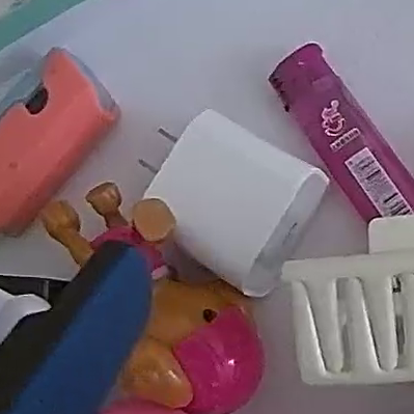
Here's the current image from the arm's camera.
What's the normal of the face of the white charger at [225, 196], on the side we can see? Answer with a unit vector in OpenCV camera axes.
[-0.38, -0.24, -0.89]
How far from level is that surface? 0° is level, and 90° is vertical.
2 degrees.
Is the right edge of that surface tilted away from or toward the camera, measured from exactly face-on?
Toward.
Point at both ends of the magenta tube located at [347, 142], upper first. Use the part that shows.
[288, 56] and [407, 228]
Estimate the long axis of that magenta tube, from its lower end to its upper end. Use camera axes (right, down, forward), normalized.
[-0.45, -0.81, 0.37]
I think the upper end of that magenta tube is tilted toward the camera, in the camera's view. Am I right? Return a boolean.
False
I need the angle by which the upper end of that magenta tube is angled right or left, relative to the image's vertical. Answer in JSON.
{"direction": "left", "degrees": 35}
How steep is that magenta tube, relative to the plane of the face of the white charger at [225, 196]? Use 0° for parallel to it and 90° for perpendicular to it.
2 degrees.
